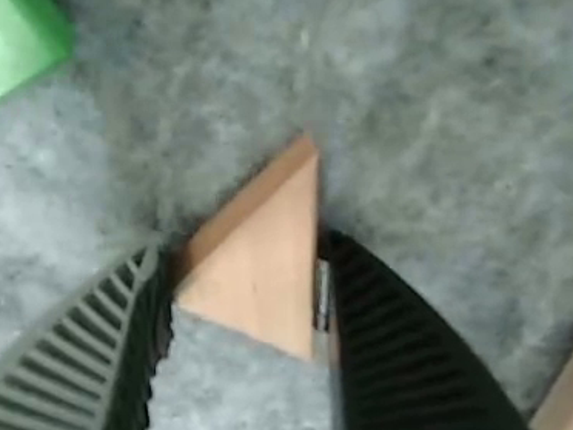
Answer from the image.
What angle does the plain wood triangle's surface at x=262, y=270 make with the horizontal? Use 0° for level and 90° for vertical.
5°
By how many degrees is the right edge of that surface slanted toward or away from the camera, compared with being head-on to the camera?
toward by 2°
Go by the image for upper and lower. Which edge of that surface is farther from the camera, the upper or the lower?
lower
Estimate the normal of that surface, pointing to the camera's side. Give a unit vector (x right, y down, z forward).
x=0.00, y=0.64, z=-0.77
